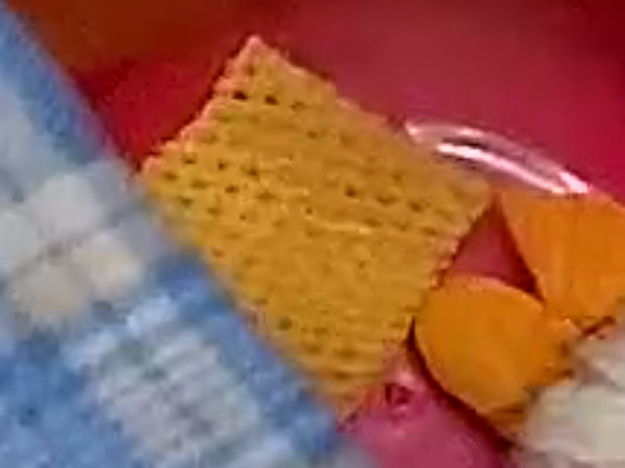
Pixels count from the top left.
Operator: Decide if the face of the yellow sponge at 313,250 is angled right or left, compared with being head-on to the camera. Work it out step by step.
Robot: Normal (right, down, forward): (0.20, -0.13, -0.97)
Result: right
